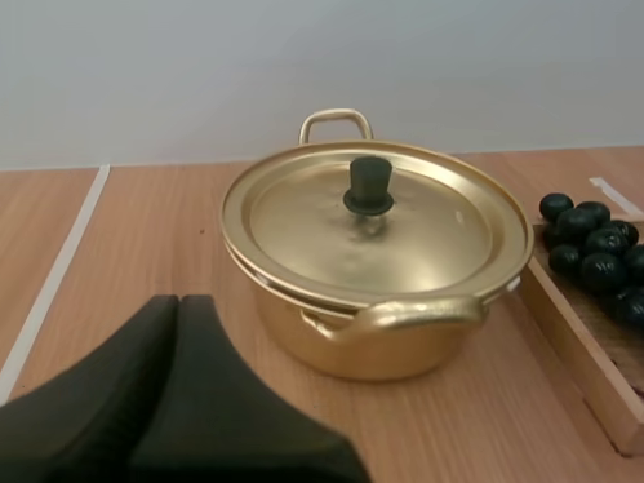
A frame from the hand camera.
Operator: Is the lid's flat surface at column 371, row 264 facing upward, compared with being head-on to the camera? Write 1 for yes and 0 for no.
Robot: 1
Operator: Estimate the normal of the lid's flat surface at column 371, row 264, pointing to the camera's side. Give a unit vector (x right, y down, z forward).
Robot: x=0.04, y=-0.81, z=-0.59
